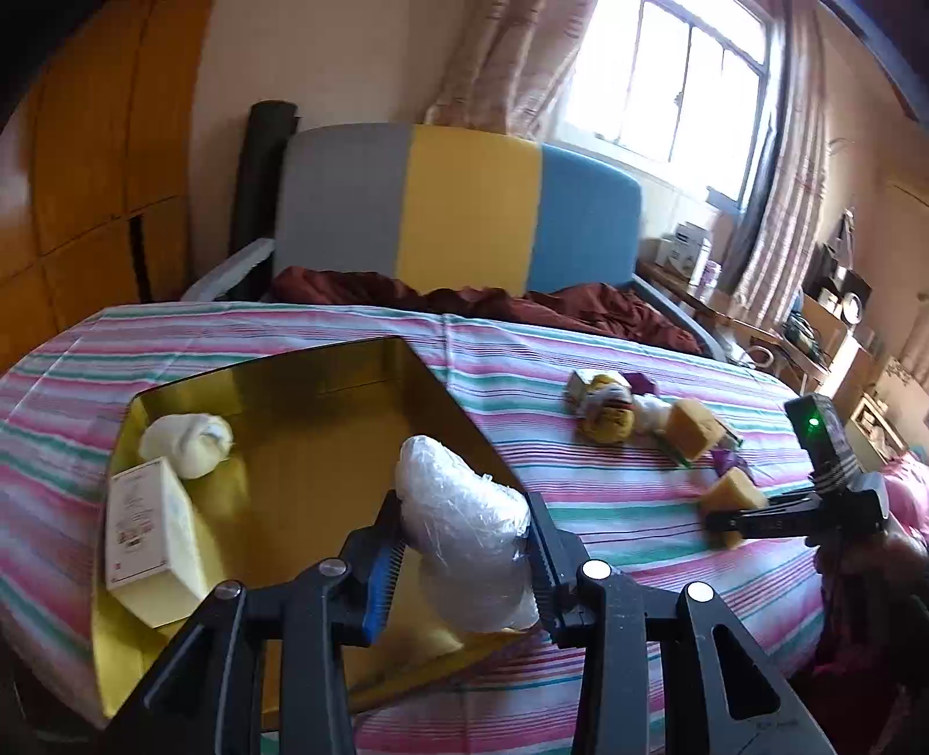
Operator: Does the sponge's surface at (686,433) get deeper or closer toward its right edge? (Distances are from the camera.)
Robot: closer
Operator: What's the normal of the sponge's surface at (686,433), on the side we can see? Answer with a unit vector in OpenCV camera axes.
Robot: (-0.87, 0.04, -0.50)
